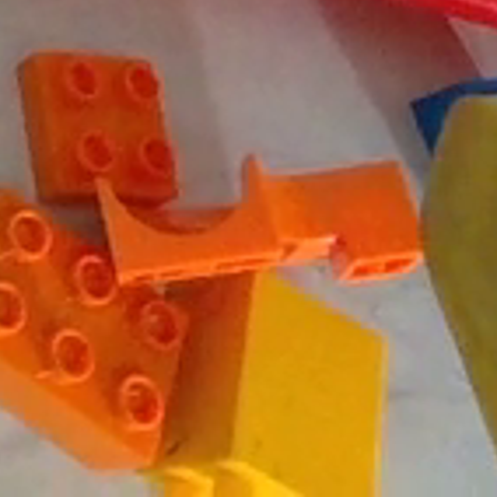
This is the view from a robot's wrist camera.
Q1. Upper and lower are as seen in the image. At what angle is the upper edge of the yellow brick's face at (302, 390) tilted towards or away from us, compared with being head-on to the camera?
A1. Away by 12°.

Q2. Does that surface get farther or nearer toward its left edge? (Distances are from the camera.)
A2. Nearer.

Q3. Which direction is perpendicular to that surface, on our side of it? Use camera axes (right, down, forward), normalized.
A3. [0.61, -0.23, -0.76]

